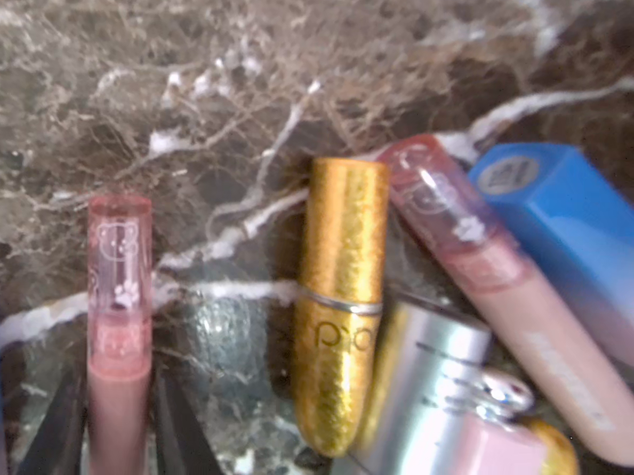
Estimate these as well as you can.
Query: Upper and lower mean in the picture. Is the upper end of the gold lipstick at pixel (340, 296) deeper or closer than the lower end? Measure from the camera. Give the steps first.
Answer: Ends: upper (353, 159); lower (324, 455)
Axis, lower to upper (right, down, forward): [0.13, -0.98, -0.18]
Result: Closer.
